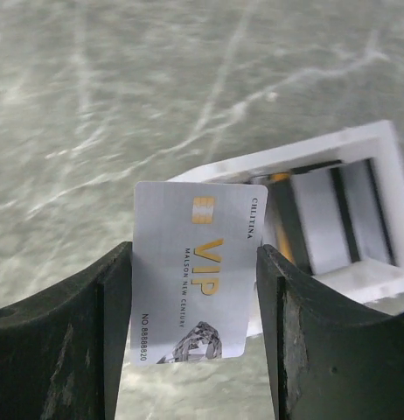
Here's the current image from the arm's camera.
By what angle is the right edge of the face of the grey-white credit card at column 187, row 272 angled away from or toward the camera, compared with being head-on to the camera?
7 degrees away

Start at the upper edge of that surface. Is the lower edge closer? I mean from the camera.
no

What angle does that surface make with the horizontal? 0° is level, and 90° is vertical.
19 degrees

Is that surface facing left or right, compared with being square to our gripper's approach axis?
right

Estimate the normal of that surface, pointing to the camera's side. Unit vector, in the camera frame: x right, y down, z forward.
x=0.15, y=0.28, z=-0.95

